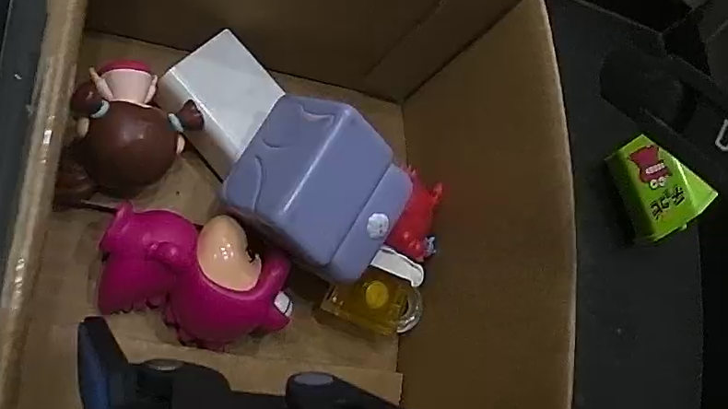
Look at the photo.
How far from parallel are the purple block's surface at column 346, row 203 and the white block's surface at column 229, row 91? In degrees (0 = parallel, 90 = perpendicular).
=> 27°
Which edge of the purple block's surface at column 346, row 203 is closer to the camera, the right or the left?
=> left
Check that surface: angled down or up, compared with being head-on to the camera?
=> down
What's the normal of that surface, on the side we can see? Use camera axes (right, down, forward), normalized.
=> [0.59, 0.22, -0.78]
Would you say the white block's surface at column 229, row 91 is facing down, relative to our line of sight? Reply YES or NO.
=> NO
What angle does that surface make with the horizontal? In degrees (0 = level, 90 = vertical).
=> 5°
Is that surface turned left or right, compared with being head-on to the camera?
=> right
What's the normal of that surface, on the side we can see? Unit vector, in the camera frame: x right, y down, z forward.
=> [0.55, -0.25, -0.80]
